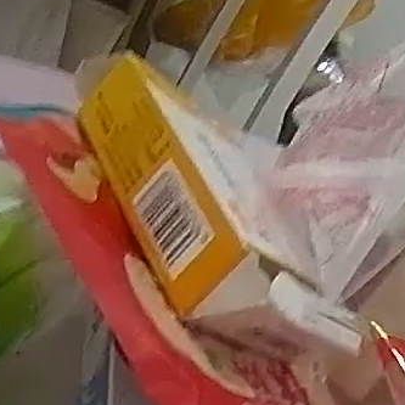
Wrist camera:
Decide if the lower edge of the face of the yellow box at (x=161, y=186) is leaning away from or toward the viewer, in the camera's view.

toward

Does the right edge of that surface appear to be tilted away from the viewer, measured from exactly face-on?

no

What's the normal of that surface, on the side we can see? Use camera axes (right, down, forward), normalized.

[-0.56, -0.39, -0.73]

